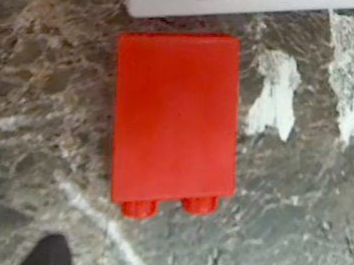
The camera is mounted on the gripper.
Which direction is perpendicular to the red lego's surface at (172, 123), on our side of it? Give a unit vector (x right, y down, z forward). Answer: [0.14, 0.20, -0.97]
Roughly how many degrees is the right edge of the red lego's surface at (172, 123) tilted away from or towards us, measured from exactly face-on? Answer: away by 8 degrees
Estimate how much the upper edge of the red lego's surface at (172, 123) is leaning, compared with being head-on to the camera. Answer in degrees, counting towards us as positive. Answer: 11
